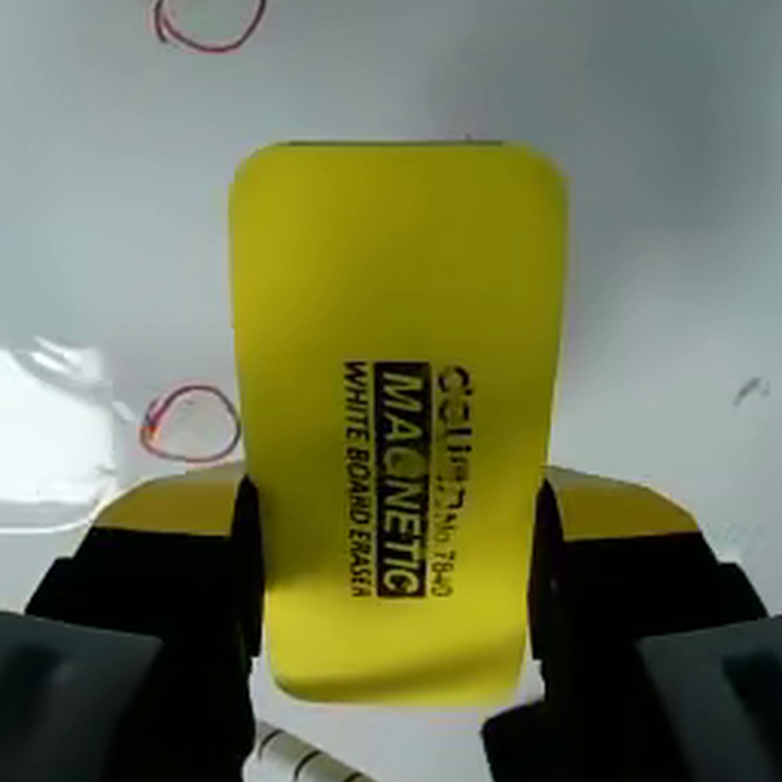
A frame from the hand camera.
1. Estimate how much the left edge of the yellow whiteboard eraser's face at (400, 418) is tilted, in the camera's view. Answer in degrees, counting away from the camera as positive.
0
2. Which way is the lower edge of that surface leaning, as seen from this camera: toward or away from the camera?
Away.
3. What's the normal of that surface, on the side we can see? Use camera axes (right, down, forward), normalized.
[-0.02, 0.32, -0.95]
